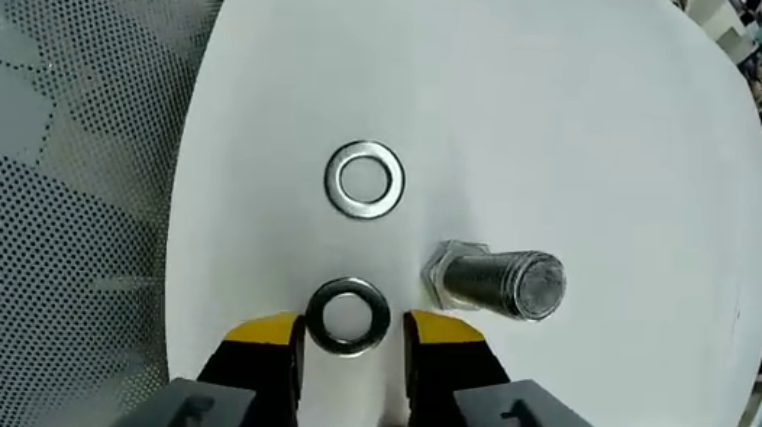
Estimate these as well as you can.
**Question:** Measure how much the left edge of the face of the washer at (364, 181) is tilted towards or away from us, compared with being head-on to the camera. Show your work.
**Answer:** Normal (right, down, forward): (0.09, -0.15, -0.98)
Result: 2 degrees towards

